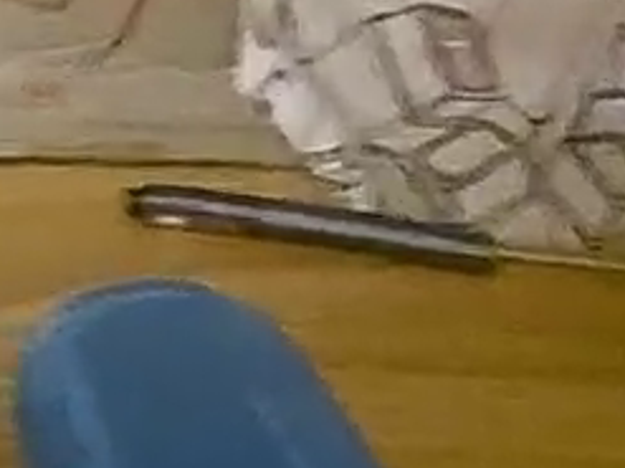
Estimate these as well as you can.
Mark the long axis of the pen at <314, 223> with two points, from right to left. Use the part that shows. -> <500, 257> and <127, 199>
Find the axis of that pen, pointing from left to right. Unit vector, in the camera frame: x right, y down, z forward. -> x=0.99, y=0.10, z=0.11
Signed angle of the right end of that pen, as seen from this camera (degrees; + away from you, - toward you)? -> 7
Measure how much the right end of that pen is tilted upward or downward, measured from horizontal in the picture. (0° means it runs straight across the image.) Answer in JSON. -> {"direction": "down", "degrees": 9}
